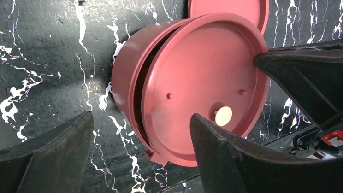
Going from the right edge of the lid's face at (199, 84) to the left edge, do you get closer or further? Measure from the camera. Closer.
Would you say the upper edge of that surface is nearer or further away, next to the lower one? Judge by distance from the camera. Nearer.
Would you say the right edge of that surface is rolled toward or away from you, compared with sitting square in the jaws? Away.
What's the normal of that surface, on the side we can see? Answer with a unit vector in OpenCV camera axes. (0.51, 0.30, -0.81)
